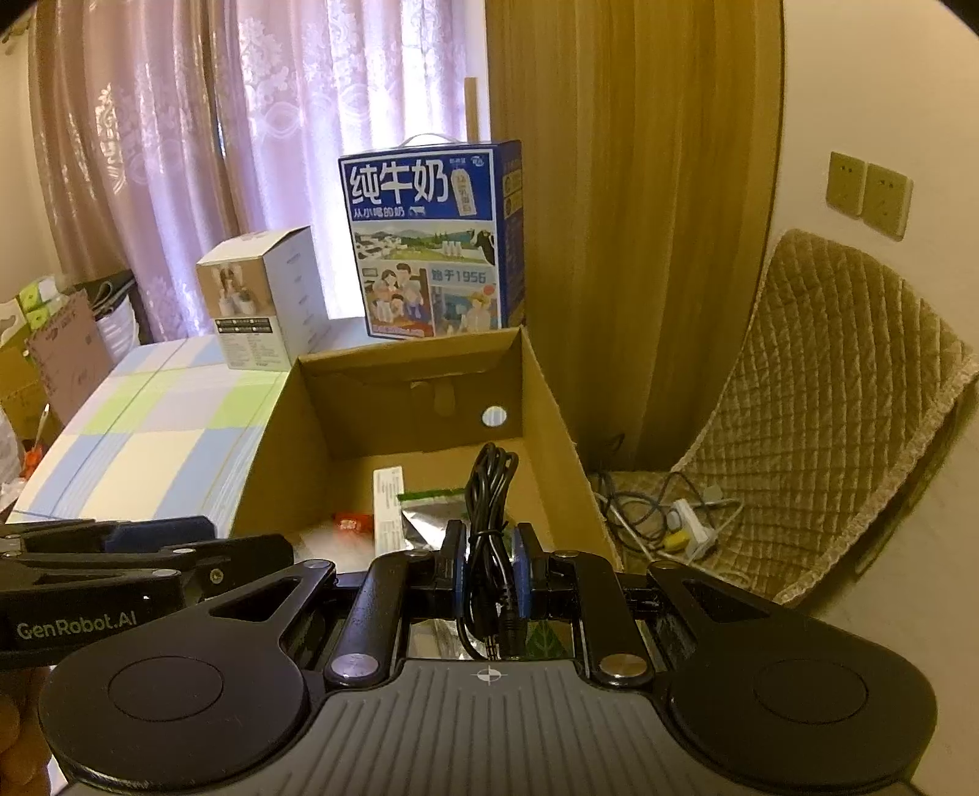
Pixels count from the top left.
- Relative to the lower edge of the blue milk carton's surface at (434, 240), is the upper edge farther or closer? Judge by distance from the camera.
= Closer
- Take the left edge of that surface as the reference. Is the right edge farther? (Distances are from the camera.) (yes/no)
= No
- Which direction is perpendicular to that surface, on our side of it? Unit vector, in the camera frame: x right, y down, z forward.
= (-0.34, 0.57, -0.75)
